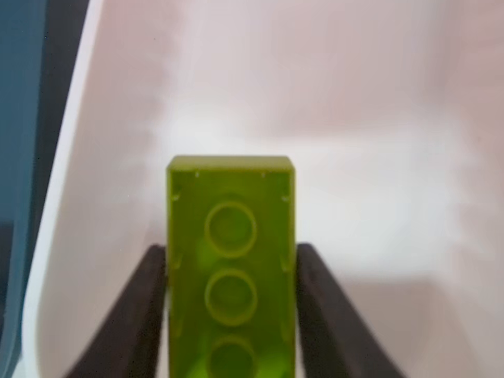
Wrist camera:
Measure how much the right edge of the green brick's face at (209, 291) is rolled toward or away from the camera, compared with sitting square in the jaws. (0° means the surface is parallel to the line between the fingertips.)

toward by 2 degrees

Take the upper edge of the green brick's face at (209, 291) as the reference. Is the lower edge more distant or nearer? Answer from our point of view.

more distant

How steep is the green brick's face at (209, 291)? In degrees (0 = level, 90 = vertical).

10 degrees

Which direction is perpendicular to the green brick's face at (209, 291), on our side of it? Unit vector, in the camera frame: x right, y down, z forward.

x=0.05, y=0.25, z=-0.97

